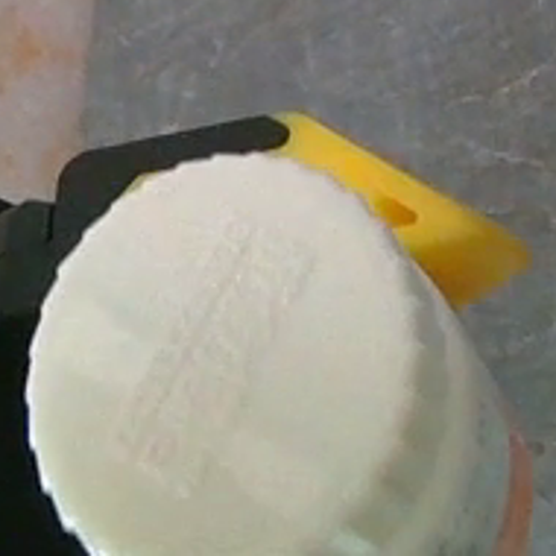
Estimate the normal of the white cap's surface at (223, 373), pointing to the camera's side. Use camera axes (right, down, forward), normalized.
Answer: x=-0.17, y=-0.35, z=-0.92
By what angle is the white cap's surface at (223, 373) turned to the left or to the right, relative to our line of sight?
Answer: 12° left.
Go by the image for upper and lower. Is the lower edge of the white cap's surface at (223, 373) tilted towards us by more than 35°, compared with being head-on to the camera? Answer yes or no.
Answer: No.
